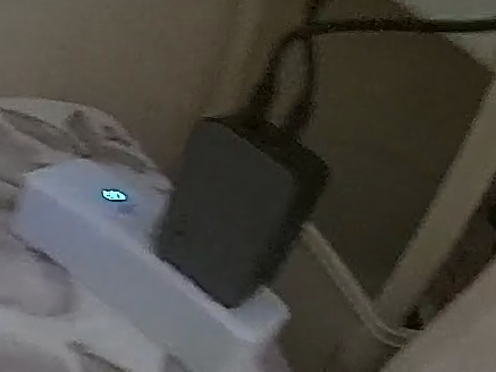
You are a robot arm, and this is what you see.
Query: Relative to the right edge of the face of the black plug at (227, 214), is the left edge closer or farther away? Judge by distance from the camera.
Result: Farther away
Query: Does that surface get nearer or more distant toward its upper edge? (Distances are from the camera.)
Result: Nearer
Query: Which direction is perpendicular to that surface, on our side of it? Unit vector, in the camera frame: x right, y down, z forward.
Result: [-0.37, 0.23, -0.90]
